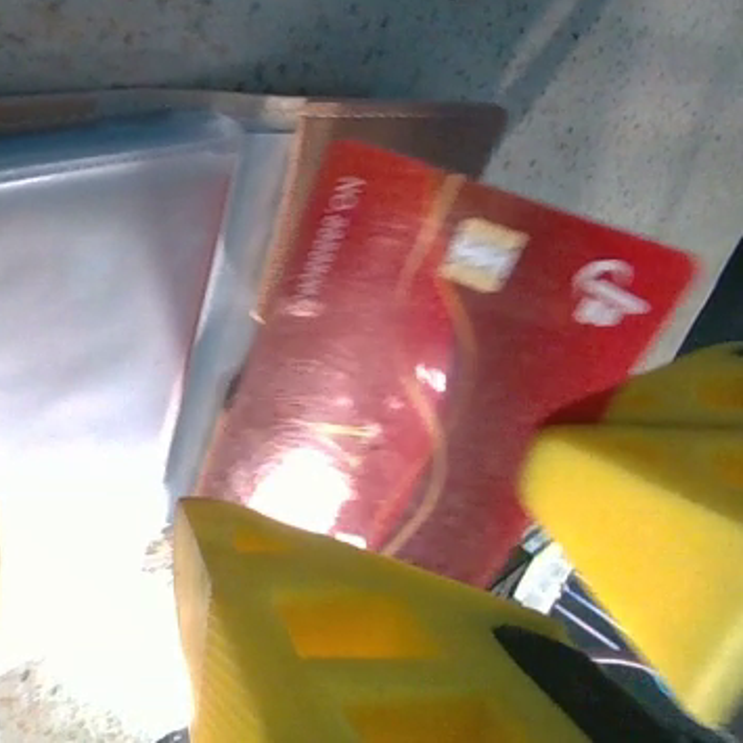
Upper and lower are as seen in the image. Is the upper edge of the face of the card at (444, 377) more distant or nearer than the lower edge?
nearer
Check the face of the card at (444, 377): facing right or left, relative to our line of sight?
left
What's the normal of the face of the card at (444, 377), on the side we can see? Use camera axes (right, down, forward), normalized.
(-0.31, 0.42, -0.85)
